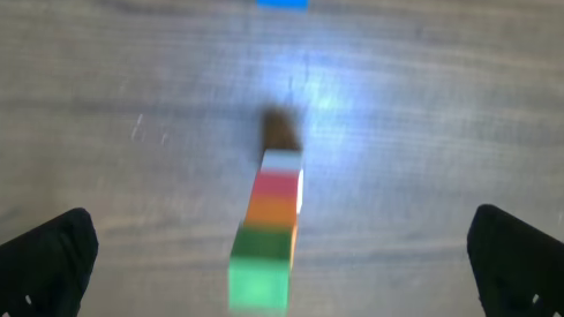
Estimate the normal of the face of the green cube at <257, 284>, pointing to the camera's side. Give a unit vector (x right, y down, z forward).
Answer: x=-0.04, y=0.45, z=-0.89
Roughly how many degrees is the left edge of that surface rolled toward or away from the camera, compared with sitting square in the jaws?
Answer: 3 degrees away.
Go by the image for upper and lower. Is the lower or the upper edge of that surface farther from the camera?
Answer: Lower.
